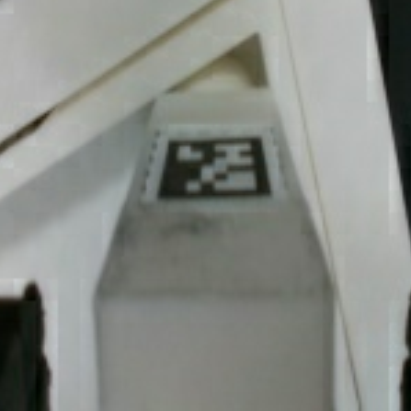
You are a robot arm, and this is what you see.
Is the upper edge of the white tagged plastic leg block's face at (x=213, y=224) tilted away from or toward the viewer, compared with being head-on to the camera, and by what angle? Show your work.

Normal (right, down, forward): [-0.02, -0.93, -0.36]
Result: 68 degrees away

